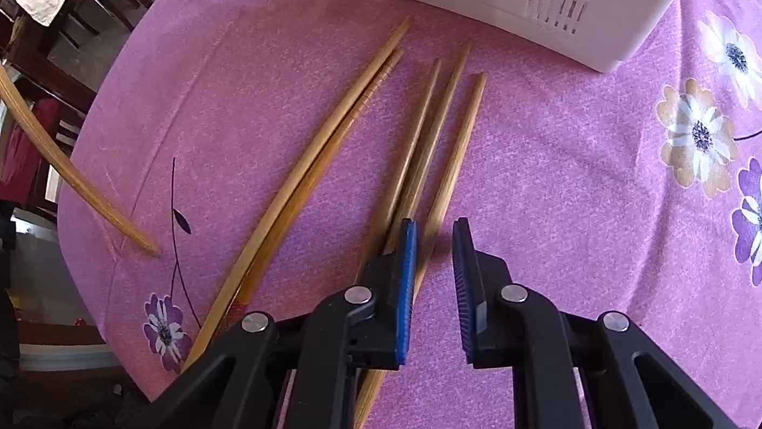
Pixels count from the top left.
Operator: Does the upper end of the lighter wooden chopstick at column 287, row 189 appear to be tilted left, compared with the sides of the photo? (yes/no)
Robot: no
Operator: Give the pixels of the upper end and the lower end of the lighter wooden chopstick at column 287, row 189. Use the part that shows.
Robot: column 412, row 18 and column 189, row 370
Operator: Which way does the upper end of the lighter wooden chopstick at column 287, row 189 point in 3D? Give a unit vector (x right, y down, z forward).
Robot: x=0.54, y=-0.84, z=-0.02
